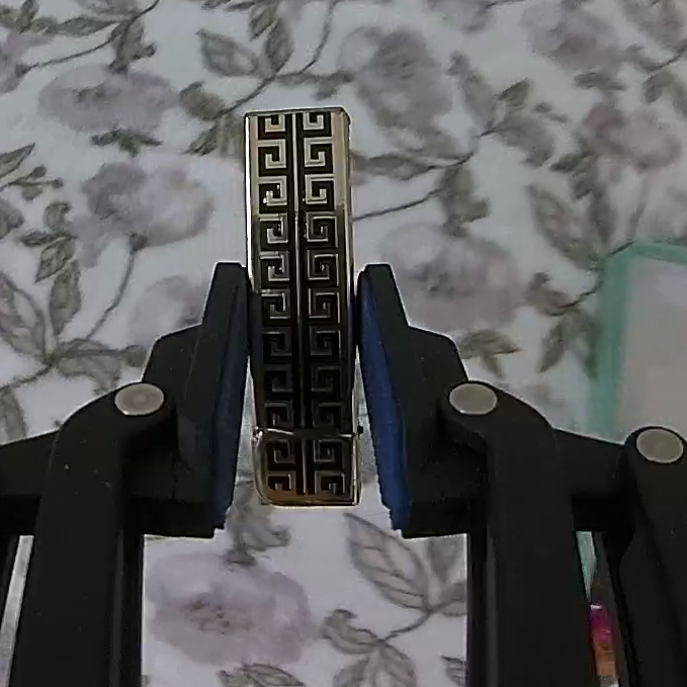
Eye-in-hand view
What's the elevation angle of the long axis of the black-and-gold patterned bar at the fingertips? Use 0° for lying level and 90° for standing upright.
20°
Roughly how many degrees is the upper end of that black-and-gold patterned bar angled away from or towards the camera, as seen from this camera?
8° towards
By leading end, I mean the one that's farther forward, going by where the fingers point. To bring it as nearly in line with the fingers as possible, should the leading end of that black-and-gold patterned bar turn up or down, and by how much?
turn it 65° down
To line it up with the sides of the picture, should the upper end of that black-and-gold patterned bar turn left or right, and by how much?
turn it 2° right
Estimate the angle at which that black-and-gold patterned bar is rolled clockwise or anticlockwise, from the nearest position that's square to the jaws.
3° anticlockwise
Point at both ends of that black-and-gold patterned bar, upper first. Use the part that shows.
(293, 110) and (309, 506)
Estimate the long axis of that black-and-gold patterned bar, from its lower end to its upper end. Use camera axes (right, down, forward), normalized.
x=-0.04, y=-0.98, z=-0.18
